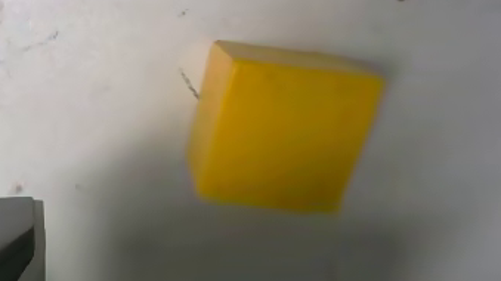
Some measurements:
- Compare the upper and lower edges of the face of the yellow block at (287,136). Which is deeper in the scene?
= The lower edge
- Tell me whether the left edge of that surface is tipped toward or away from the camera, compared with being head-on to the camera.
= Toward the camera
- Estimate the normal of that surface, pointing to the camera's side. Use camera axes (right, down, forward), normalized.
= x=0.20, y=0.26, z=-0.94
